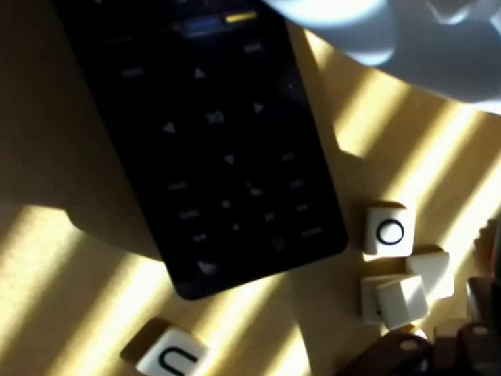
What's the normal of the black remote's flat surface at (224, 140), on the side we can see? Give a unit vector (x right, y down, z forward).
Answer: x=0.01, y=0.10, z=-1.00
